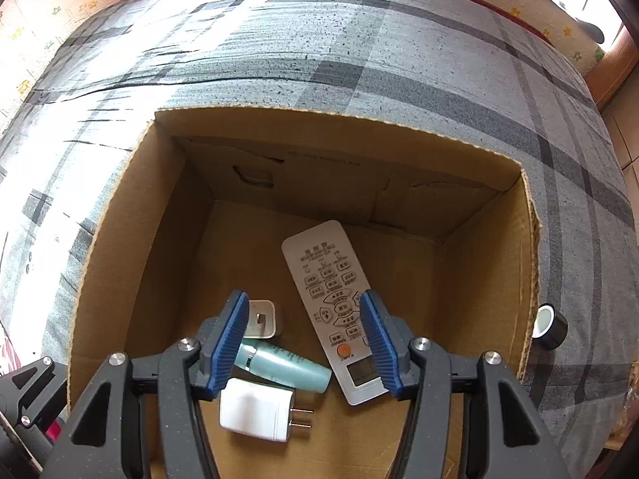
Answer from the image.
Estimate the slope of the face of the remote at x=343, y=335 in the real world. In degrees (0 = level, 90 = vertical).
6 degrees.
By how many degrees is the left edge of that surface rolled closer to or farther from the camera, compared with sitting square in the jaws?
3 degrees farther from the camera.
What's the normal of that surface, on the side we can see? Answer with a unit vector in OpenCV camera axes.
[0.00, -0.20, -0.98]
